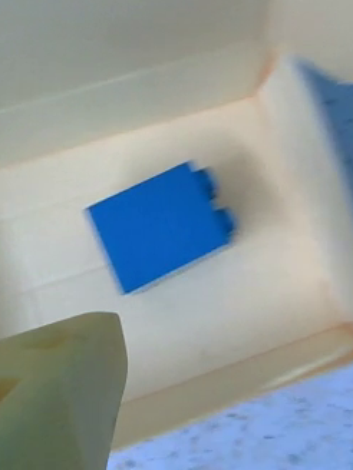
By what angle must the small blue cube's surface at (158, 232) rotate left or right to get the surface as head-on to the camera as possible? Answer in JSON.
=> {"turn": "right", "degrees": 5}
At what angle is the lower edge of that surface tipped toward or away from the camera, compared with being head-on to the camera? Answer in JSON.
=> {"direction": "toward", "degrees": 5}
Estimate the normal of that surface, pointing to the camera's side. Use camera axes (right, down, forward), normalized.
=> x=-0.07, y=-0.08, z=-0.99
